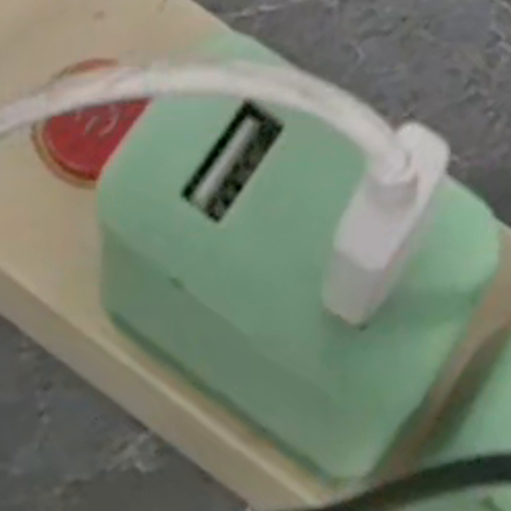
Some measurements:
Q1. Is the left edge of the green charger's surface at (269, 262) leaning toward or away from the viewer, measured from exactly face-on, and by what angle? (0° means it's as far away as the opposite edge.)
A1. 1° away

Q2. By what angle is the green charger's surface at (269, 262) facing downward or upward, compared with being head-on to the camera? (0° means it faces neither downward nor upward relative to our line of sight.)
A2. 9° up

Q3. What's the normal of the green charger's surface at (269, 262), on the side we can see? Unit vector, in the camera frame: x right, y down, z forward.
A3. (-0.03, -0.17, -0.98)

